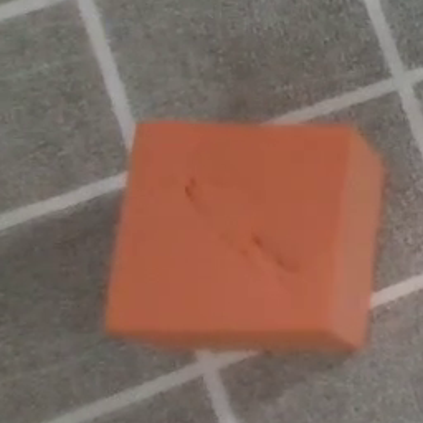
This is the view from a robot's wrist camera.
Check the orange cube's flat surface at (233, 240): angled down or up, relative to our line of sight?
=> Up
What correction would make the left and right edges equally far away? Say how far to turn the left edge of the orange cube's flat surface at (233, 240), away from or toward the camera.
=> Turn it 15° toward the camera
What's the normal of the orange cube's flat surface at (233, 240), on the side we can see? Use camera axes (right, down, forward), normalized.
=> [-0.26, -0.17, -0.95]
